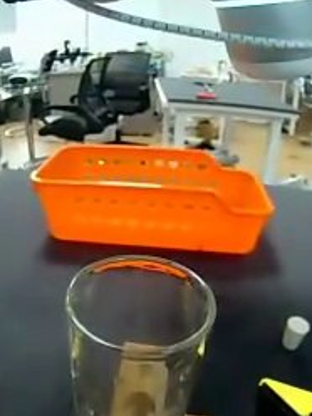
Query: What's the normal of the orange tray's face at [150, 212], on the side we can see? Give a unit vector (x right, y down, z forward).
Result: [-0.08, 0.57, -0.82]
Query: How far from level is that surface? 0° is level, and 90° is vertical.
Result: 81 degrees.
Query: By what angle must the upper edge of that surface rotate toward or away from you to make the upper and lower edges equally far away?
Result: Turn it away from me by 36 degrees.
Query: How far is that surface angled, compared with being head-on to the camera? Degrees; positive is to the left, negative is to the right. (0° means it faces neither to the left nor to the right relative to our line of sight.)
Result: 7
